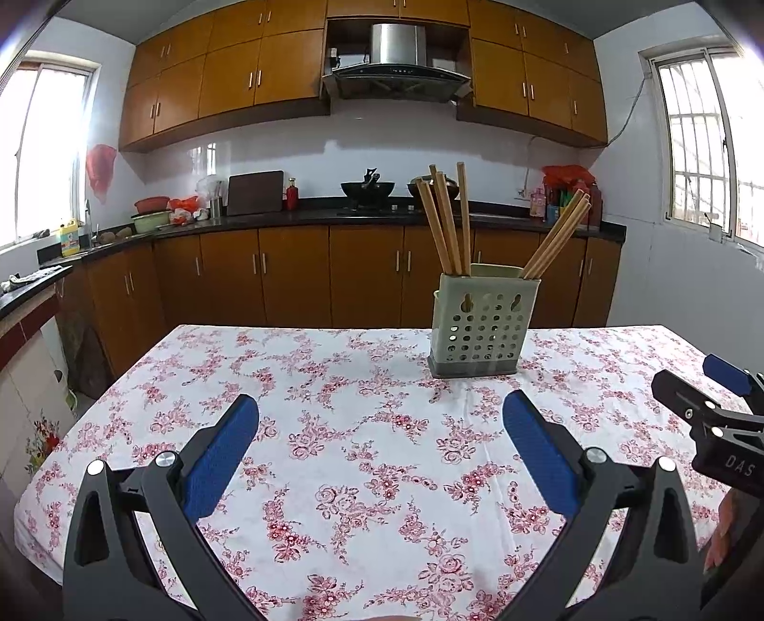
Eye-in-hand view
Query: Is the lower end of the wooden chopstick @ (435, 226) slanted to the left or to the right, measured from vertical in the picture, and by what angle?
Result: 16° right
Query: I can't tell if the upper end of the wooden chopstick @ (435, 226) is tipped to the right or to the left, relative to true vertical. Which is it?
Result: left
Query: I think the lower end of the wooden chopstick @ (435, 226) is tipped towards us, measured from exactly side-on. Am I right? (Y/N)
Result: N
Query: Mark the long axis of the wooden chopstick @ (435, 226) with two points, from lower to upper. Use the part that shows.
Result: (449, 275) and (420, 177)
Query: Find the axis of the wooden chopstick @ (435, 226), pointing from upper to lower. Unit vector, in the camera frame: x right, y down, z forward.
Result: x=0.34, y=0.72, z=0.61
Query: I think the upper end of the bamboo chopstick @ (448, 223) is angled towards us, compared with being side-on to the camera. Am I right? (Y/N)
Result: Y
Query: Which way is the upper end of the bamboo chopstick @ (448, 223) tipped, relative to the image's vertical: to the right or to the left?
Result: left
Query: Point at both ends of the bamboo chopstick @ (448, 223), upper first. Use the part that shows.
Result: (437, 172) and (458, 275)
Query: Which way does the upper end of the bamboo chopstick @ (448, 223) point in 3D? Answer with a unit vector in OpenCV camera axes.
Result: x=-0.30, y=-0.68, z=-0.67
